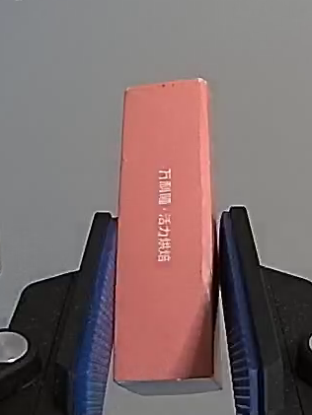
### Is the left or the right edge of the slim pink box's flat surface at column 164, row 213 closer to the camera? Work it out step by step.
Normal (right, down, forward): [-0.22, -0.41, -0.89]
Result: Right.

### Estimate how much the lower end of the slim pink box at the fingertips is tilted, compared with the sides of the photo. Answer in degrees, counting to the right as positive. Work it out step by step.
Ends: lower column 161, row 394; upper column 167, row 78
Result: -1

